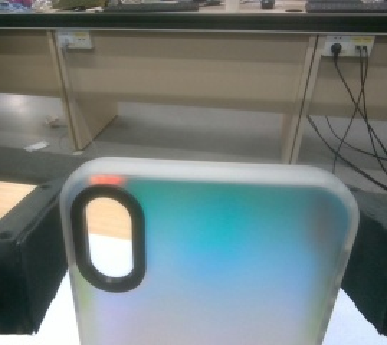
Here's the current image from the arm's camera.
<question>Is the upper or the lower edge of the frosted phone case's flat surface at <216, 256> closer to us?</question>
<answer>The upper edge</answer>
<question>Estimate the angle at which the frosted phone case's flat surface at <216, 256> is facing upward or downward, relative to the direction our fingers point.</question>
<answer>Downward by 3 degrees</answer>
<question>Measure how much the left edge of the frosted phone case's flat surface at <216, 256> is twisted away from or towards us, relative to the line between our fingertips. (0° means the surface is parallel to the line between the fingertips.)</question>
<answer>Away from us by 3 degrees</answer>
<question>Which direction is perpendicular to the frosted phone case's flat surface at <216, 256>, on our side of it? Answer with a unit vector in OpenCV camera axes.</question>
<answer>[0.04, 0.35, -0.94]</answer>
